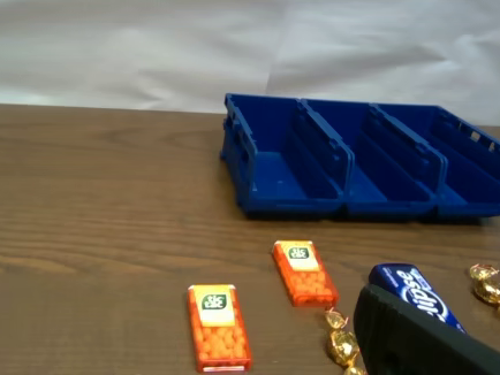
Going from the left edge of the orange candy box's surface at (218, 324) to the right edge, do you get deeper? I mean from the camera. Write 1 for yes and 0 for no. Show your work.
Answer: Normal (right, down, forward): x=0.18, y=-0.79, z=-0.59
Result: 1
